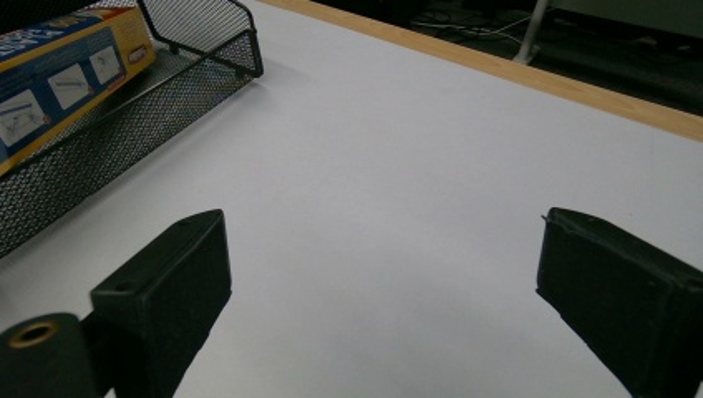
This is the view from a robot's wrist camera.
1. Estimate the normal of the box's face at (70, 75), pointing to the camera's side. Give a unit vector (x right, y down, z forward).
(0.99, 0.15, -0.06)
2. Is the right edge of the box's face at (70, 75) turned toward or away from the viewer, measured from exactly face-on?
Away from the viewer
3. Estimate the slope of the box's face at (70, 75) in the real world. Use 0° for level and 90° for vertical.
86 degrees
